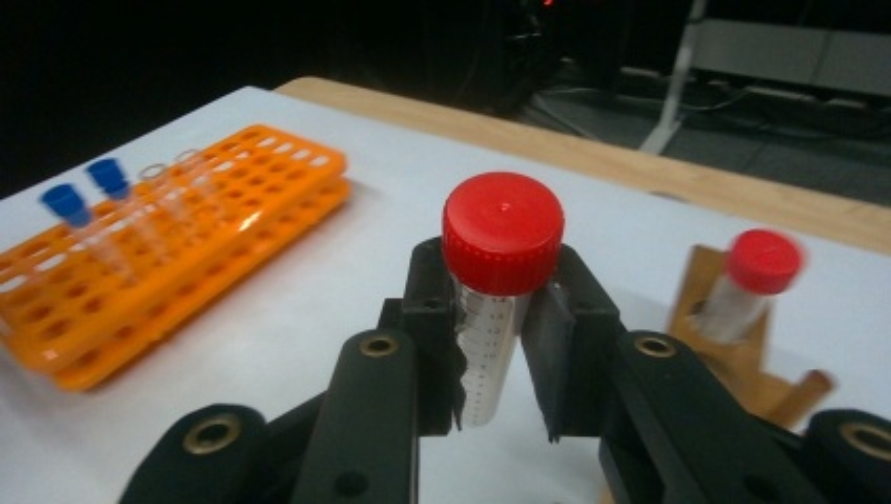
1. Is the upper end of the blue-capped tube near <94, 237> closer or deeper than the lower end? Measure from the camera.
closer
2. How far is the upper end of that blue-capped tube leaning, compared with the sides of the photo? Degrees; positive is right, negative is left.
-40
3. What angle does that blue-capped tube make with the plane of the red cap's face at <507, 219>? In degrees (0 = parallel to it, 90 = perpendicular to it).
88°
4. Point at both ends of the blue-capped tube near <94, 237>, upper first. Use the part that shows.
<53, 187> and <132, 283>
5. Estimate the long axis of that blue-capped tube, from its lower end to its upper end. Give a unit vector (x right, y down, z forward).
(0.07, -0.62, -0.78)
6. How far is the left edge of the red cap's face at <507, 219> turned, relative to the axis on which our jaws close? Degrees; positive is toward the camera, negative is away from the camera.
2
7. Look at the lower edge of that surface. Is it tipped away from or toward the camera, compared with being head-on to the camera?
toward the camera
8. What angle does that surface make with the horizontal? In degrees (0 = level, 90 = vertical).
12°
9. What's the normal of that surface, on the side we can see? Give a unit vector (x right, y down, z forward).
(0.04, -0.61, -0.79)
